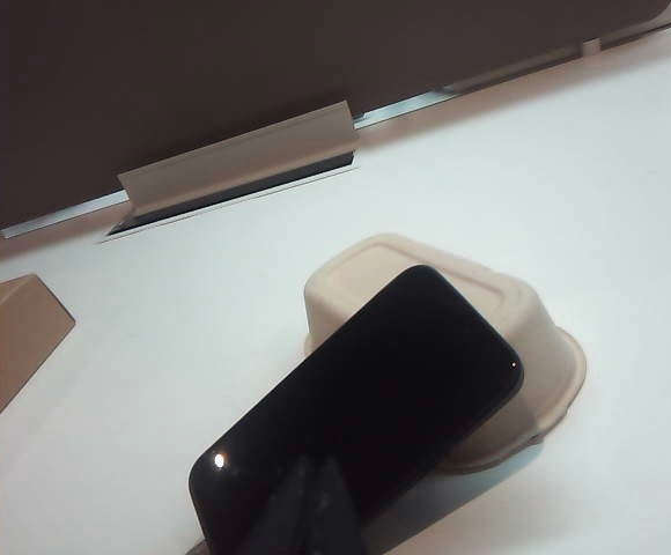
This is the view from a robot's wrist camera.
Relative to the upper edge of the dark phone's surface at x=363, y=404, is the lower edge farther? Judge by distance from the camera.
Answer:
No.
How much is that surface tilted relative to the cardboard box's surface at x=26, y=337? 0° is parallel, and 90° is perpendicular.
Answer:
85°.
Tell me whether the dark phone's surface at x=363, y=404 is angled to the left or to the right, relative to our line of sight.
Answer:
Left.
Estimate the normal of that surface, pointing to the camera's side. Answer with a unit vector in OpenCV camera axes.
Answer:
x=-0.47, y=-0.43, z=-0.77
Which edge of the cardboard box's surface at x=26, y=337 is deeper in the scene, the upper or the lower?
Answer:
Upper.
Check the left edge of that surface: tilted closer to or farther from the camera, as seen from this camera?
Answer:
Closer.
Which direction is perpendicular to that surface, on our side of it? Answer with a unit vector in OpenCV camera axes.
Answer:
x=0.92, y=-0.23, z=-0.32
